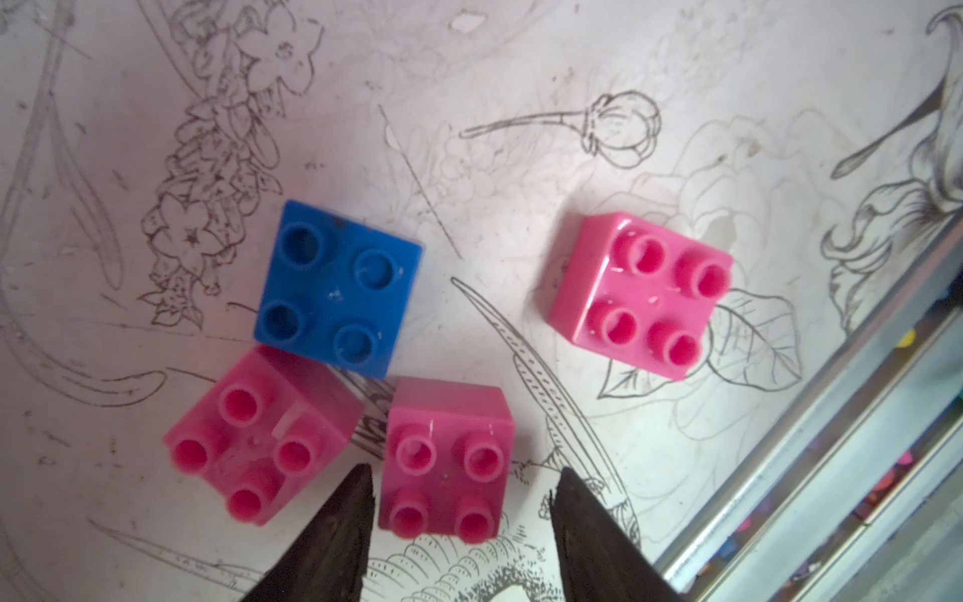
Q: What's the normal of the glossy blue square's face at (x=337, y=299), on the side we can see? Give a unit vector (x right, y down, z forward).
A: x=0.14, y=0.14, z=-0.98
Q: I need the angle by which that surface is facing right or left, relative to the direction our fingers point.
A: 6 degrees right
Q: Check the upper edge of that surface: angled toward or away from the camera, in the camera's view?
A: Toward
